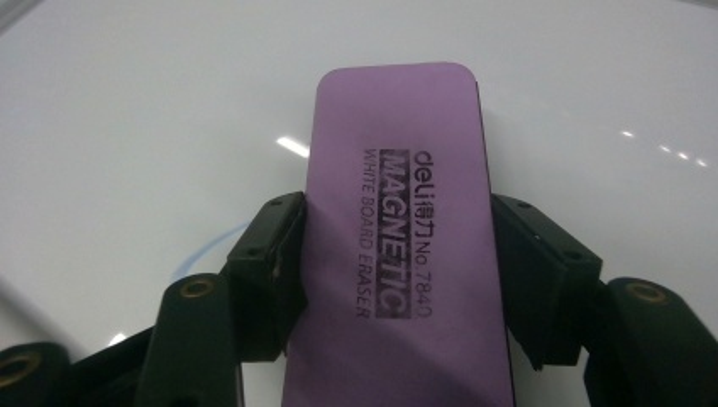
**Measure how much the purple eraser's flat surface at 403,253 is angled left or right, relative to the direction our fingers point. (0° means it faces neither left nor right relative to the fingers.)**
Left by 9°.

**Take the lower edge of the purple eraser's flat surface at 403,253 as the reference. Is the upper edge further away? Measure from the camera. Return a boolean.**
True

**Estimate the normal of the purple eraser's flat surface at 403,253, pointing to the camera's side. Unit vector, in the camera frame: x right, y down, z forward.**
x=-0.12, y=-0.35, z=-0.93

